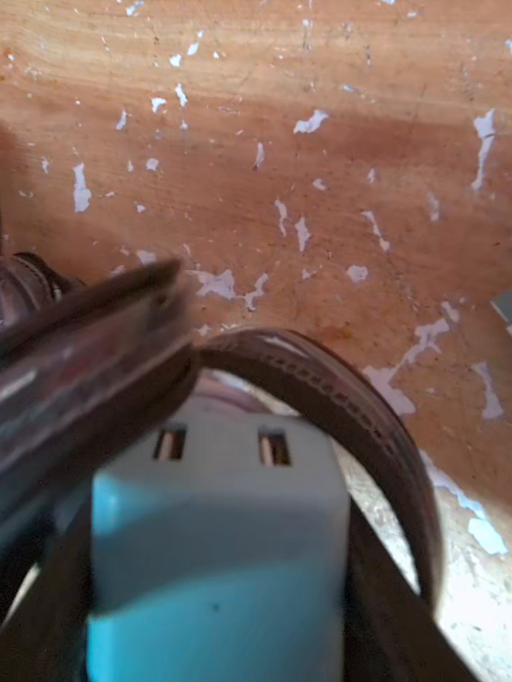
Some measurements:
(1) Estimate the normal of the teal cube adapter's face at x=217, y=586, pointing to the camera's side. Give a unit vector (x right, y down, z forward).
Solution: [0.12, 0.17, -0.98]
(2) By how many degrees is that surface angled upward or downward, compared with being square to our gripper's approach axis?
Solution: 27 degrees upward
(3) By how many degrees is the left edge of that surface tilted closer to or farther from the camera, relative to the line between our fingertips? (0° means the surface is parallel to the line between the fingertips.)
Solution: 3 degrees closer to the camera
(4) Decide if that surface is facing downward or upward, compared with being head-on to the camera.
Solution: Downward
